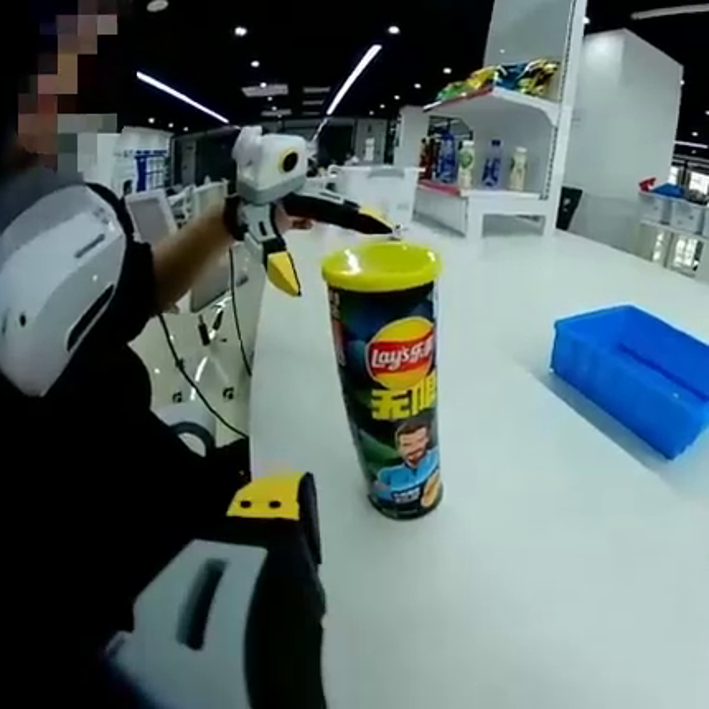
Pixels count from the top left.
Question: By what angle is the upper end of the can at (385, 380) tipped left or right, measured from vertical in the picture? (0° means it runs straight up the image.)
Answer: left by 7 deg

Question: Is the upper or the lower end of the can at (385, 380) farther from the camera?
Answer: the lower end

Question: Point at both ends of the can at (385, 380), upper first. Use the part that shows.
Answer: (376, 238) and (410, 518)

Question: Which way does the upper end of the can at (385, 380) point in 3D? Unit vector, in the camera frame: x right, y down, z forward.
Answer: x=-0.12, y=-0.87, z=-0.48

